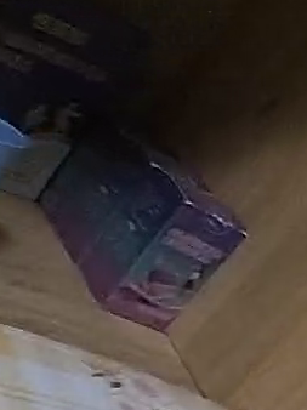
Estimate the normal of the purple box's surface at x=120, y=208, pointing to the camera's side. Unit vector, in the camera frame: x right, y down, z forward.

(-0.75, -0.38, -0.55)

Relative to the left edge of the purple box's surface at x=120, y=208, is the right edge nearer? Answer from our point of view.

Yes

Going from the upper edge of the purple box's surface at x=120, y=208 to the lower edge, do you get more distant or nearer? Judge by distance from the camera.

Nearer

